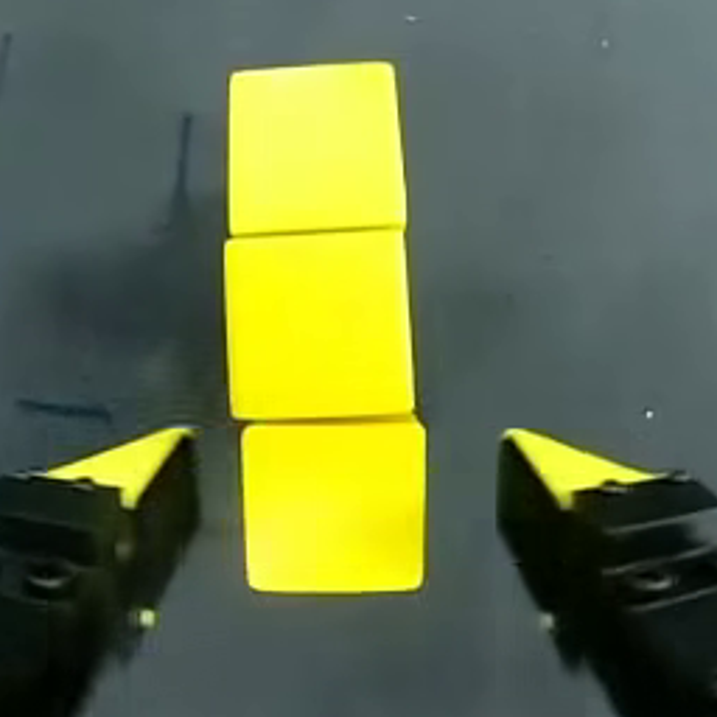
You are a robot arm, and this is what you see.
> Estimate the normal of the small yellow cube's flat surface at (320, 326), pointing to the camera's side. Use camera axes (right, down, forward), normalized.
[0.01, 0.04, -1.00]
